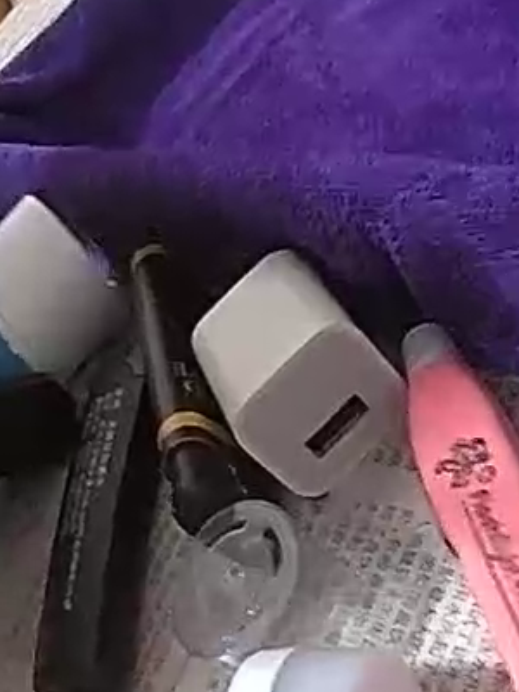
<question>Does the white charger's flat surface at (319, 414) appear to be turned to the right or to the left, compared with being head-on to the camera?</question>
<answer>right</answer>
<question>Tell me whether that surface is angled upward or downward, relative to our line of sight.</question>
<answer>down</answer>
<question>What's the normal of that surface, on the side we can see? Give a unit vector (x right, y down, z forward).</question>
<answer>x=0.28, y=0.46, z=-0.84</answer>
